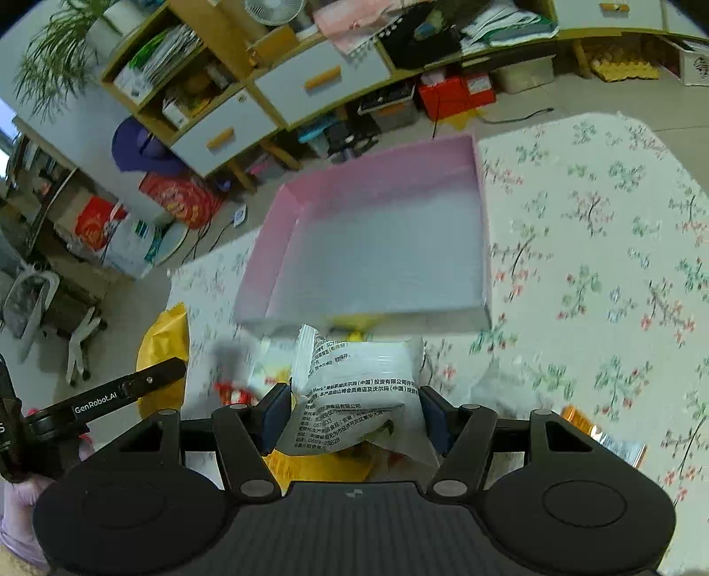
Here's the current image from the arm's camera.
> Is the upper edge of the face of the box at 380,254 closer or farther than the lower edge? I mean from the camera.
farther
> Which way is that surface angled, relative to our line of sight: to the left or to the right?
to the left
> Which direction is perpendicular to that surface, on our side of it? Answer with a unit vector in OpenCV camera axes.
[-0.47, -0.47, -0.75]
